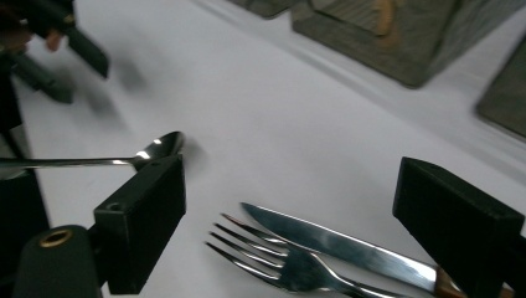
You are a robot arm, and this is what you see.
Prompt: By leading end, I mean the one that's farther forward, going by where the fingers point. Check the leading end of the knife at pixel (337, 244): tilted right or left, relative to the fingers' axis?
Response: Left.

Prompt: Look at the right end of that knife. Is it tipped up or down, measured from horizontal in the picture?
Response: Down.

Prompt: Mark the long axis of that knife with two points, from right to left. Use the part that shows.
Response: (466, 292) and (239, 208)

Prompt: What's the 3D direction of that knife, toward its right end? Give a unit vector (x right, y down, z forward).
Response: x=0.90, y=0.25, z=-0.35

